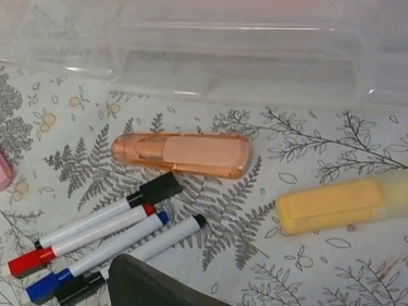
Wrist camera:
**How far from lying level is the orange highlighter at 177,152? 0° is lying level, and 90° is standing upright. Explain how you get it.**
Ends: right 250,157; left 112,148
Axis, left to right (right, down, forward): [0.97, 0.09, -0.20]
Up: [-0.11, -0.43, -0.90]
Result: 2°

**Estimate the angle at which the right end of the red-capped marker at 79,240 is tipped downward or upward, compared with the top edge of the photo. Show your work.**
Ends: right 152,207; left 9,272
Result: 24° upward

